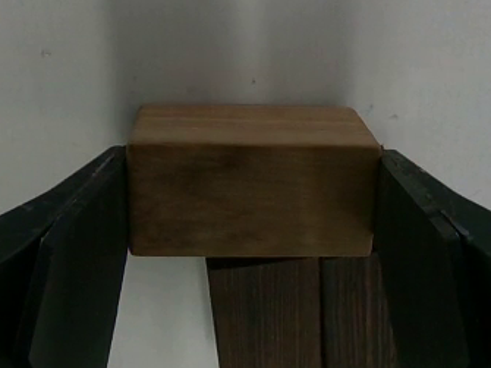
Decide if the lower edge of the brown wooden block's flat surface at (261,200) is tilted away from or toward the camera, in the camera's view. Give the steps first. Normal (right, down, forward): [0.06, 0.43, -0.90]
Result: away from the camera
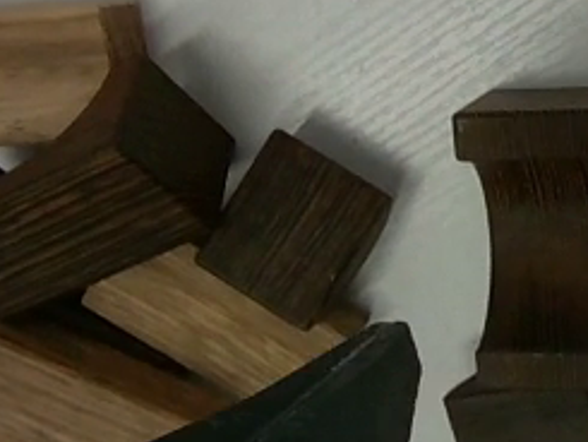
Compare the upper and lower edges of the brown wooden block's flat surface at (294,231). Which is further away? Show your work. Normal (right, down, forward): [-0.31, 0.15, -0.94]
Result: the lower edge
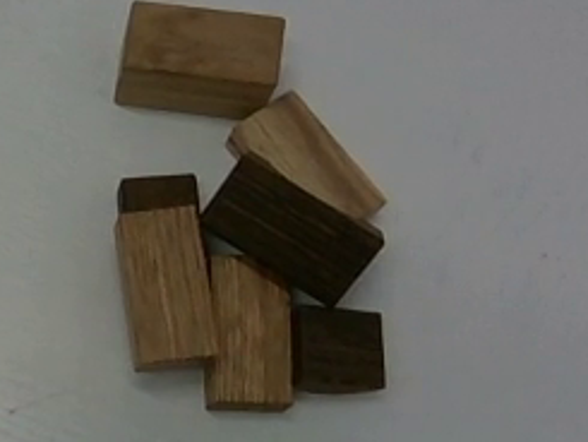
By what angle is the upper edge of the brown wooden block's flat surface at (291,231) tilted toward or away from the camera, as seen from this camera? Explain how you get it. Normal (right, down, forward): [-0.02, 0.07, -1.00]
Result: toward the camera by 4 degrees
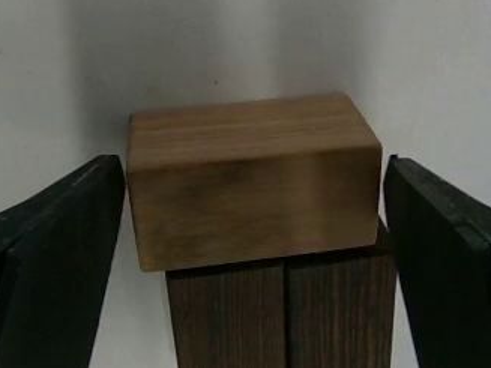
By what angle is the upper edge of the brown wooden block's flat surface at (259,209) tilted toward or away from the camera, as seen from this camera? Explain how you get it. Normal (right, down, forward): [0.11, 0.50, -0.86]
Result: toward the camera by 33 degrees
